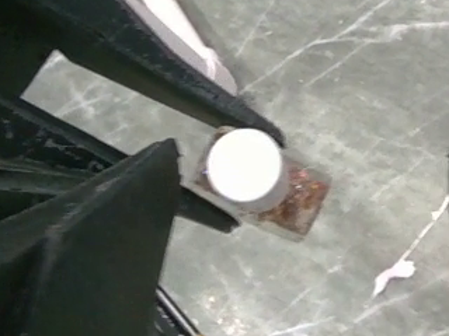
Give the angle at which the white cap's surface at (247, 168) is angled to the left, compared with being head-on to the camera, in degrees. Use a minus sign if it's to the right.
12

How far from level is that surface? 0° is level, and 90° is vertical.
14°.

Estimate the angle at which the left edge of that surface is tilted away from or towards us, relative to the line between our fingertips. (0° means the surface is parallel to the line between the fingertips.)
Away from us by 4°.

